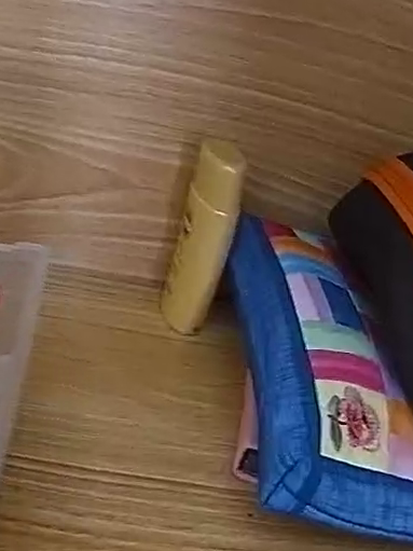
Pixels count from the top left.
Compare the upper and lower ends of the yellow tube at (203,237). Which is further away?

lower

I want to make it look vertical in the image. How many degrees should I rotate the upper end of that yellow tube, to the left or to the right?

turn it 15 degrees left

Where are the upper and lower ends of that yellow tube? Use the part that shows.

(226,141) and (175,332)

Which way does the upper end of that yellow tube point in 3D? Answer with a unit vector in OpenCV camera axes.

(0.28, -0.84, -0.47)

